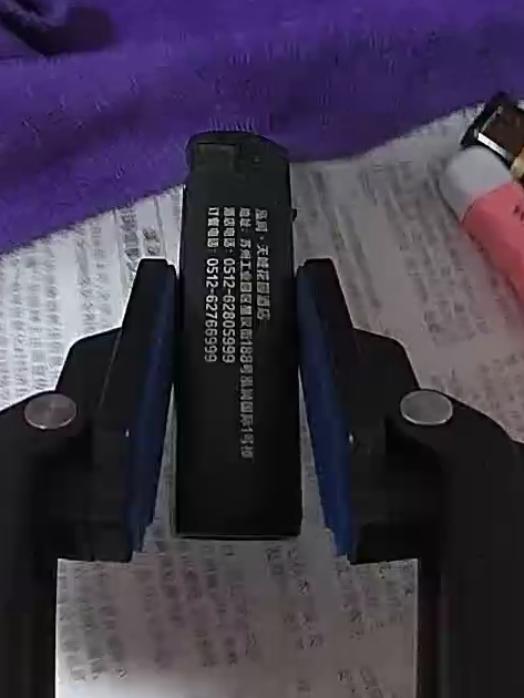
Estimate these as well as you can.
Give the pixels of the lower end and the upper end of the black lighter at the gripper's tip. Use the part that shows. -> (238, 541) and (238, 133)
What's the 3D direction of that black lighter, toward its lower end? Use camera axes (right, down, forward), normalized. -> x=0.02, y=0.95, z=-0.31
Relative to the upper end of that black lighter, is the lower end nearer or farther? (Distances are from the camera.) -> Nearer
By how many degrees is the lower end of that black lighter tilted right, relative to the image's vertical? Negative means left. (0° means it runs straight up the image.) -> 0
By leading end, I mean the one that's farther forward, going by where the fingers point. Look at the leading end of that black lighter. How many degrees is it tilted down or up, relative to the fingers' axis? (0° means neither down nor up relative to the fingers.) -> 36° up
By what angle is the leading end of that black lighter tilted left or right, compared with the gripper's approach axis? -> 0°
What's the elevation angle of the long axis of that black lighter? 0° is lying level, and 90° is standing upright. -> 1°
